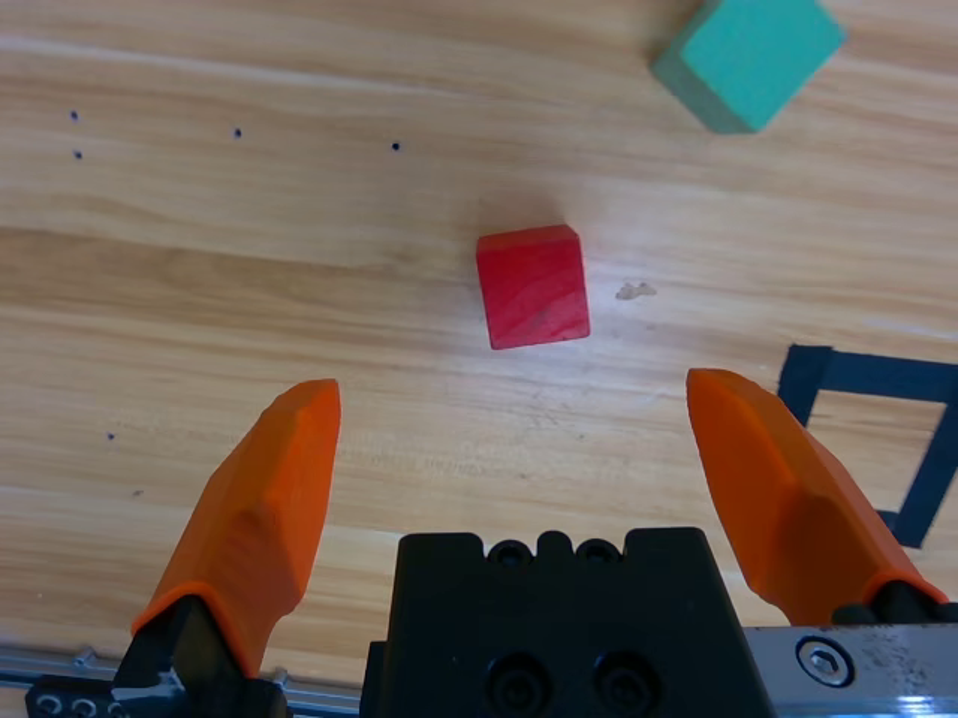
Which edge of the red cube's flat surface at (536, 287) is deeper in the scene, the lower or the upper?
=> lower
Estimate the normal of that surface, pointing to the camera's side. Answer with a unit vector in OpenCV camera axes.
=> [-0.01, 0.30, -0.95]
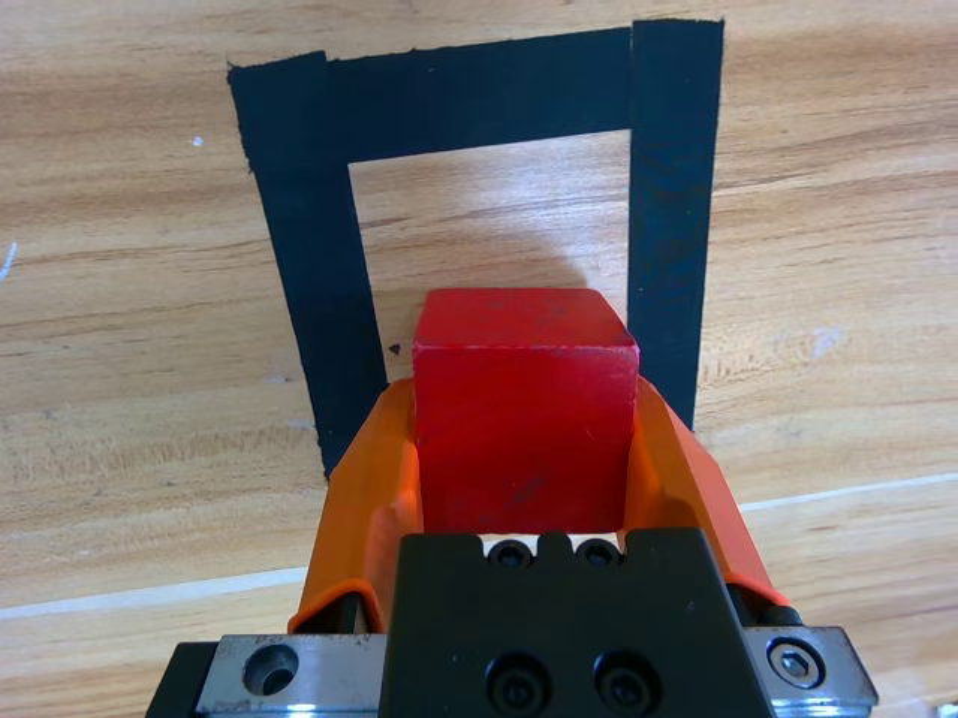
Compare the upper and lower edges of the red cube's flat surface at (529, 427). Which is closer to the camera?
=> upper
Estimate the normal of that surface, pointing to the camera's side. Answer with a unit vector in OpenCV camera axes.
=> [0.04, 0.39, -0.92]
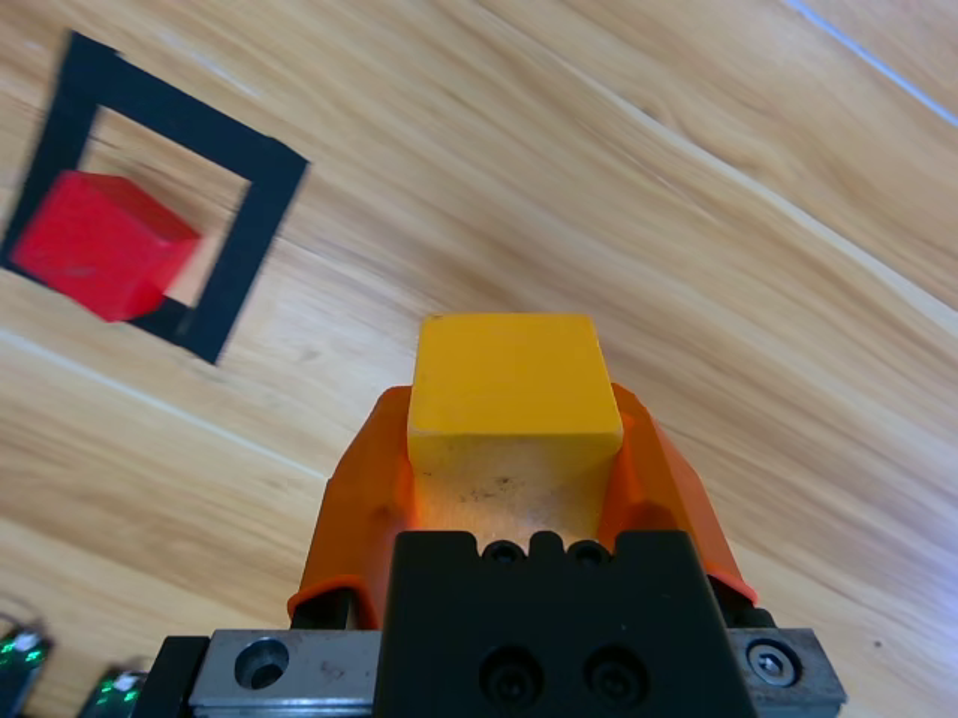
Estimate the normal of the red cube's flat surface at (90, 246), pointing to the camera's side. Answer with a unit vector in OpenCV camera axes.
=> [0.11, 0.29, -0.95]
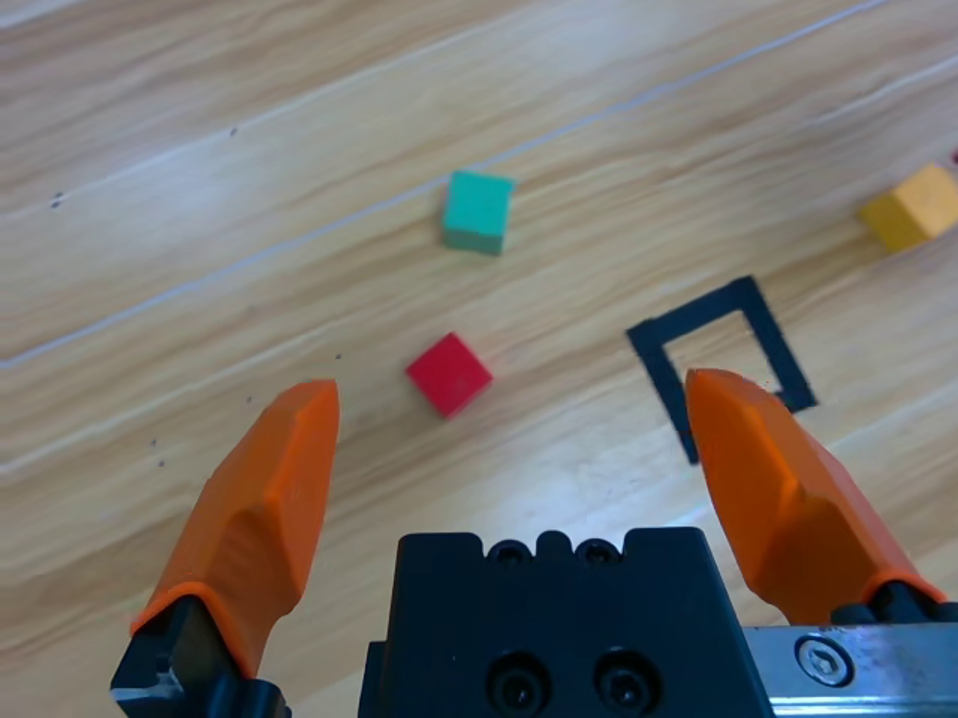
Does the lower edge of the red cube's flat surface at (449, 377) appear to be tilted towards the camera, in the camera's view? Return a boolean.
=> true
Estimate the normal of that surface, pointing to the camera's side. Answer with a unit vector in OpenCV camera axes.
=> [0.01, -0.21, -0.98]
